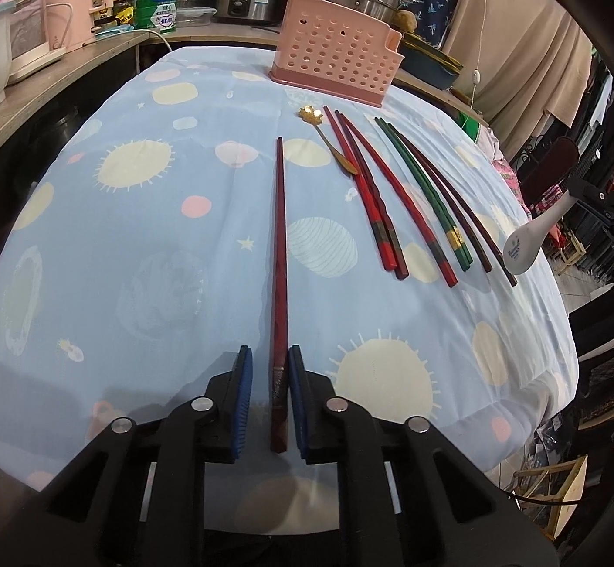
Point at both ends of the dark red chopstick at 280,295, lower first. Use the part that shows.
278,452 and 279,137

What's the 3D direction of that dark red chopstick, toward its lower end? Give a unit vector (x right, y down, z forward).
x=0.05, y=0.87, z=-0.50

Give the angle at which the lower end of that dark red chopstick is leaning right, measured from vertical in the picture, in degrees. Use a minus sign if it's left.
0

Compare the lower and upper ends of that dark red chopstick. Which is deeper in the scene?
The upper end

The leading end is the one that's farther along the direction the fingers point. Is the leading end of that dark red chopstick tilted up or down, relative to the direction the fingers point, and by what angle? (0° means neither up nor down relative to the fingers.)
Up by 45 deg

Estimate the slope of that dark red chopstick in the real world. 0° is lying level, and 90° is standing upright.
1 deg

